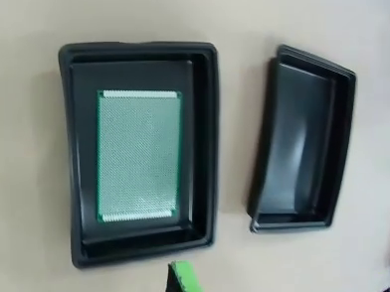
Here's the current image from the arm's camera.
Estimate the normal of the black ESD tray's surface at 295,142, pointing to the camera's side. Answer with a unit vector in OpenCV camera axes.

(0.45, 0.16, -0.88)

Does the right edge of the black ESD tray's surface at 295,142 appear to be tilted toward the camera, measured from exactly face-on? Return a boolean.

False

